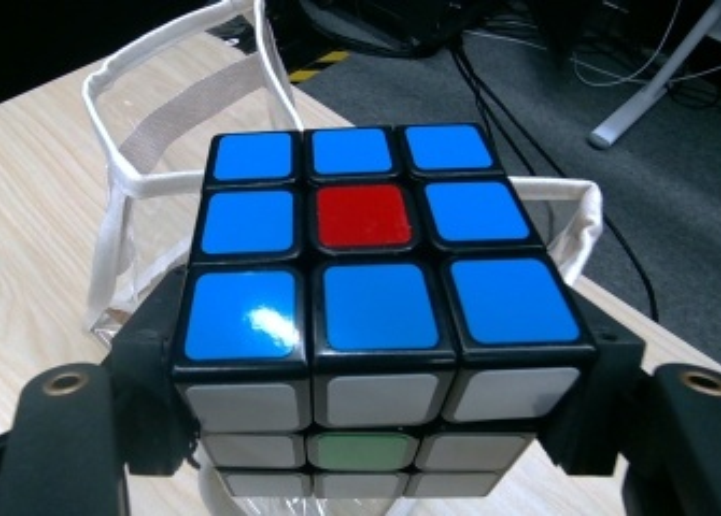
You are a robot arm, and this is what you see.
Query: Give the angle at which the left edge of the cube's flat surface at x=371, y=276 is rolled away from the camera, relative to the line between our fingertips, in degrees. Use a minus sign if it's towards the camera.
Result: 2
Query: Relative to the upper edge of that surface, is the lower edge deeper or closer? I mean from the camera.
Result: closer
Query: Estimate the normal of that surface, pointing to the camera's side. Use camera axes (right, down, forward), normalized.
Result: [0.05, -0.63, -0.78]
